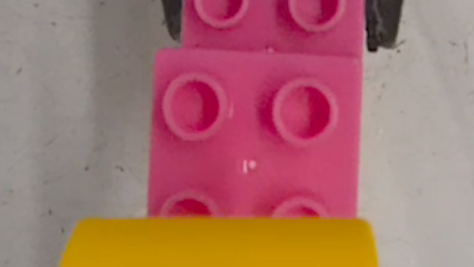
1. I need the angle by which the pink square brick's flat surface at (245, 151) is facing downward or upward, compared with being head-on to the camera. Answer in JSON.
{"direction": "down", "degrees": 4}
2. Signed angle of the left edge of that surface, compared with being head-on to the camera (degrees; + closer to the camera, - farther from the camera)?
-6
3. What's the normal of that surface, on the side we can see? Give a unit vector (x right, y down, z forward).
(-0.11, 0.05, -0.99)
